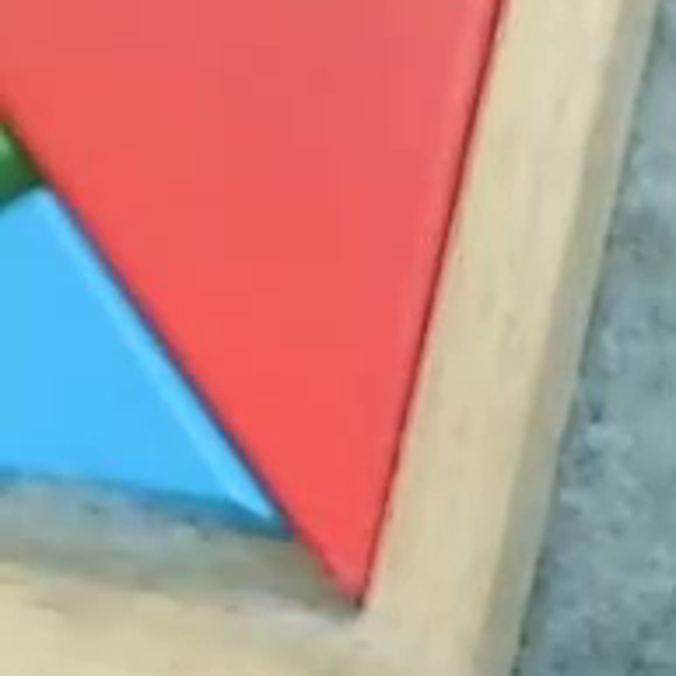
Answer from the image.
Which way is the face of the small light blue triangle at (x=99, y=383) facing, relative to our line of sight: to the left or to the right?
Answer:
Left
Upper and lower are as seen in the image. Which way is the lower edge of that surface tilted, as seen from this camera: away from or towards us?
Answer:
Towards
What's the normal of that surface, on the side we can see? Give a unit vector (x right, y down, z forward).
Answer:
x=-0.37, y=-0.34, z=-0.87
